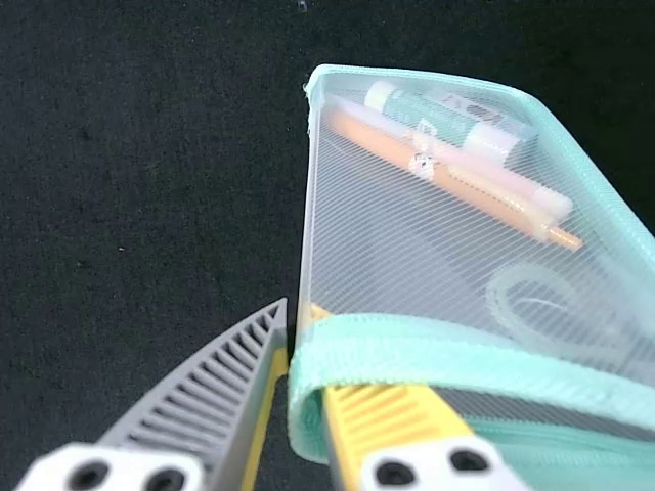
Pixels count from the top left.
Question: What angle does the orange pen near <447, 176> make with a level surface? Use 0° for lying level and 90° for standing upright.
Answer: 16 degrees

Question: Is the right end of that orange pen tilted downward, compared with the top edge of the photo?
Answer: yes

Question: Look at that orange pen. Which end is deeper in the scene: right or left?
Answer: left

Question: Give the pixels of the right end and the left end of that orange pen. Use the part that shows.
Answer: <581, 245> and <327, 115>

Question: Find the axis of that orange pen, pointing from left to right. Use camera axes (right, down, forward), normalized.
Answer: [0.81, 0.51, -0.29]

